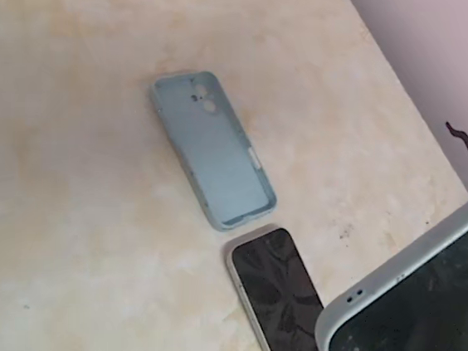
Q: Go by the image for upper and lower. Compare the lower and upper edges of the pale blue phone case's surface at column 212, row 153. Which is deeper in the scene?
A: Upper.
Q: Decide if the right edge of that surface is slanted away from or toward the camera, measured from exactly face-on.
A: Away.
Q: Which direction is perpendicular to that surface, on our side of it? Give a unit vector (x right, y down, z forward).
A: x=0.51, y=-0.46, z=-0.72
